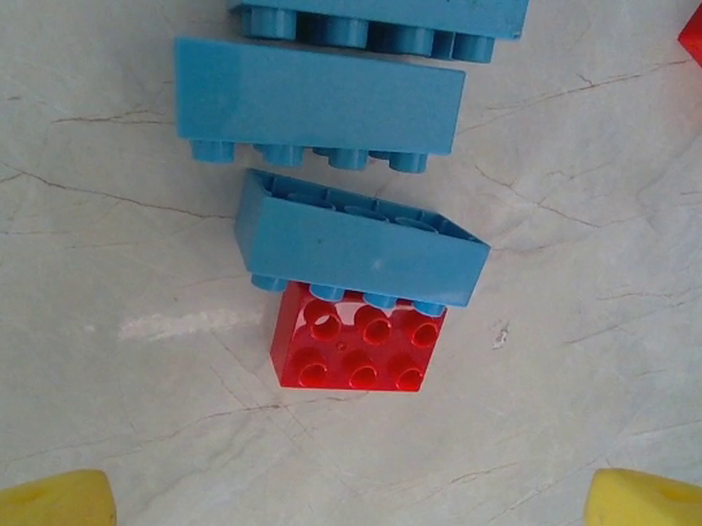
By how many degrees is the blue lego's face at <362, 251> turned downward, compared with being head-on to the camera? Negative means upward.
21
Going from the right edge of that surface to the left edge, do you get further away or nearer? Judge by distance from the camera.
Nearer
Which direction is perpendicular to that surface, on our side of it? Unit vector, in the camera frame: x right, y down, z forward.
(0.30, 0.37, -0.88)
